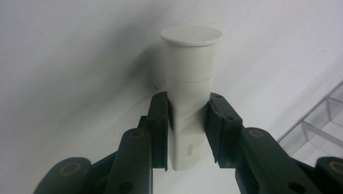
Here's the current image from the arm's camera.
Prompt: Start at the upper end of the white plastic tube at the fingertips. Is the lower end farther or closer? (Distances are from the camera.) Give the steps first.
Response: Ends: lower (187, 171); upper (191, 26)
Axis, upper to lower (right, down, forward): (0.03, 0.86, 0.52)
Result: Farther.

